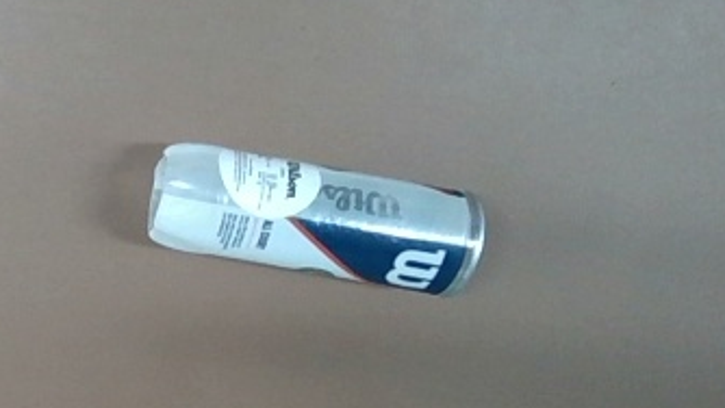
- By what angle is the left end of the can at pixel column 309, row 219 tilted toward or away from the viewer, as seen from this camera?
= 16° toward
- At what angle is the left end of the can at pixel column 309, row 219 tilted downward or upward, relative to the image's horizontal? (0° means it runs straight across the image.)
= 10° up
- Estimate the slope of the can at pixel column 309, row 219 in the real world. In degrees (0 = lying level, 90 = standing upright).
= 0°
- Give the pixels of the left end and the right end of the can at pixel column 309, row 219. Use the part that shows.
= column 152, row 191 and column 481, row 250
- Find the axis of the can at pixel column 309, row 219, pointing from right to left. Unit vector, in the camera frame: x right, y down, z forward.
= [-0.93, -0.19, -0.32]
